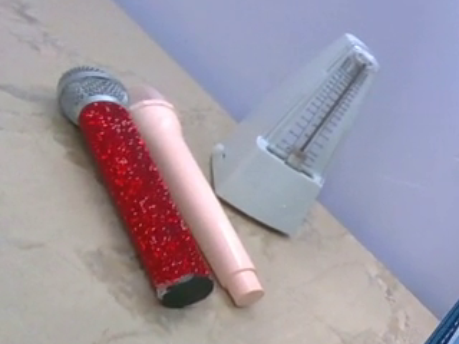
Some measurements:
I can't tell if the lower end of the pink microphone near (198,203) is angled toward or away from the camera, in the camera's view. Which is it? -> Toward.
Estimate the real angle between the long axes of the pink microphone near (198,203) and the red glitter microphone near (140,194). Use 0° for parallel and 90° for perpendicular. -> 6°.
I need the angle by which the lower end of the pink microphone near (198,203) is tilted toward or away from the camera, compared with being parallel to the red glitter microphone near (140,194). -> 6° away.
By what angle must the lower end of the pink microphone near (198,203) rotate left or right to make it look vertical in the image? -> Turn it 28° left.
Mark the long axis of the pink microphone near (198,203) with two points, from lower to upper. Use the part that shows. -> (252,303) and (136,87)
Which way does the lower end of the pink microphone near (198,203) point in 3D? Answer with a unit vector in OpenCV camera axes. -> (0.37, 0.74, -0.55)
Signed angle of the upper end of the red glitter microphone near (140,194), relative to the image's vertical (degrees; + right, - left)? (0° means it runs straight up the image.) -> -26
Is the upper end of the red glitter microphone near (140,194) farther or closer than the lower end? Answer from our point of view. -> Farther.
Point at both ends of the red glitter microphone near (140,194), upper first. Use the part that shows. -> (77,68) and (193,303)
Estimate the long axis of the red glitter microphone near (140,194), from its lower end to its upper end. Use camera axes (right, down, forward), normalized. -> (-0.34, -0.68, 0.64)
